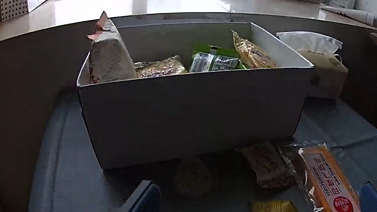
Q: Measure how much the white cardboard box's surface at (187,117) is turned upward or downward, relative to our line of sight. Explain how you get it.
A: Normal (right, down, forward): (0.21, 0.54, -0.81)
Result: 36° downward
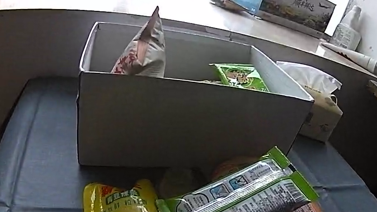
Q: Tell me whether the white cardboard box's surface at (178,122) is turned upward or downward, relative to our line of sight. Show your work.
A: Normal (right, down, forward): (0.23, 0.51, -0.83)
Result: downward
